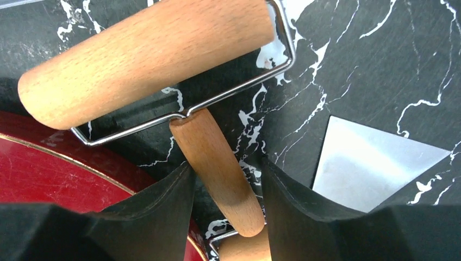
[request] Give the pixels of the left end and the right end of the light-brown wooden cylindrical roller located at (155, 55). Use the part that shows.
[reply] (25, 108) and (268, 10)
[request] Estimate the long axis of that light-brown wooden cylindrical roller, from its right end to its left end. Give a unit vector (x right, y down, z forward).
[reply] x=-0.94, y=0.29, z=0.19
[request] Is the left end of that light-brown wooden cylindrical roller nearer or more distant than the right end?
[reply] More distant.
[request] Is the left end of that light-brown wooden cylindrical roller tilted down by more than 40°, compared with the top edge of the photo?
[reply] No.
